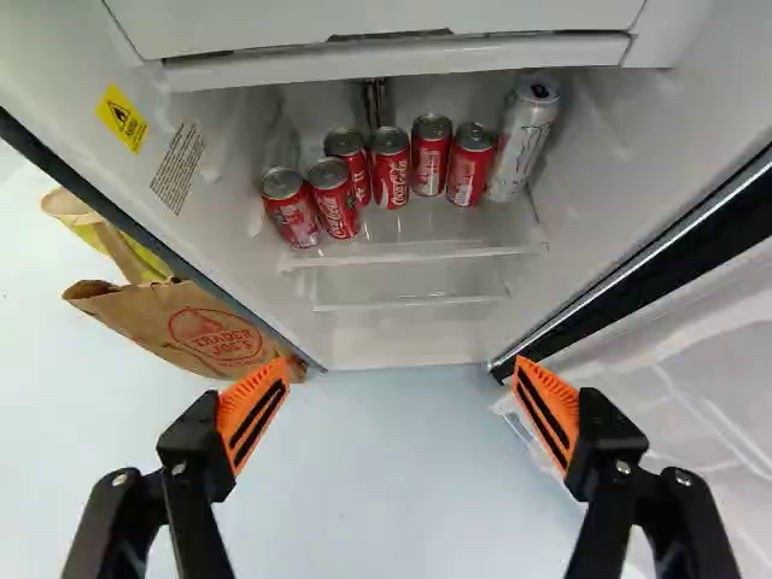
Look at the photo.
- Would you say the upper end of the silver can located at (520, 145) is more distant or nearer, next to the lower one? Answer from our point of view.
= nearer
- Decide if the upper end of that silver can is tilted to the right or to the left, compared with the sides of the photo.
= to the right
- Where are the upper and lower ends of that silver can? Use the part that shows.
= (543, 77) and (501, 202)
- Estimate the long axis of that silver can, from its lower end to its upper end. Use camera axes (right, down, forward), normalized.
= x=-0.08, y=-0.53, z=-0.84
